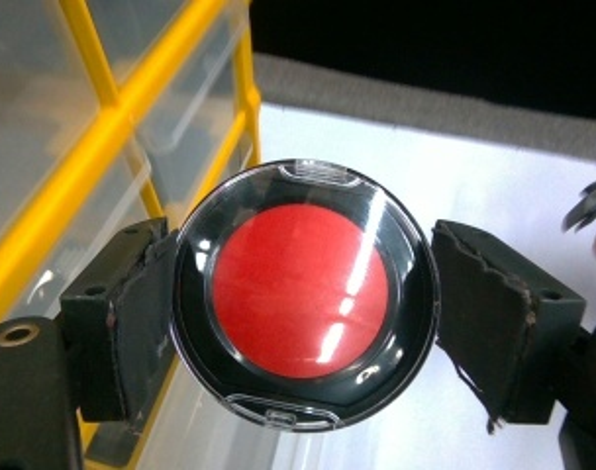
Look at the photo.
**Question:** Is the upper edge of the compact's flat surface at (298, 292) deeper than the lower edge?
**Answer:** Yep

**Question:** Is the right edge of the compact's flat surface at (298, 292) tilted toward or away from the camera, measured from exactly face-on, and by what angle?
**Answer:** Away from the camera by 6 deg

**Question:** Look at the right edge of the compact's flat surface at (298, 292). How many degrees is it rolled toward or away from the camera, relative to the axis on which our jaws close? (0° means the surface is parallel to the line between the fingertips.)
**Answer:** Away from the camera by 1 deg

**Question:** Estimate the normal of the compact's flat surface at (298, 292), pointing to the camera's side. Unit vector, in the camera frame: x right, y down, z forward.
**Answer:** [0.09, -0.30, -0.95]

